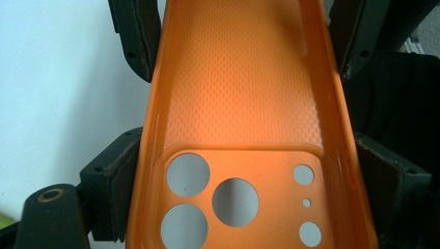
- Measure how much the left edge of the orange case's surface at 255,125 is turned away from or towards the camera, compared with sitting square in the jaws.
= 1° towards.
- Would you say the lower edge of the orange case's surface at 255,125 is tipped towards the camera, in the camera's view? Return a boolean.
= True
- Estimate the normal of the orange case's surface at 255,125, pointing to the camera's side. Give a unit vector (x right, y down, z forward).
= (0.01, -0.35, -0.94)
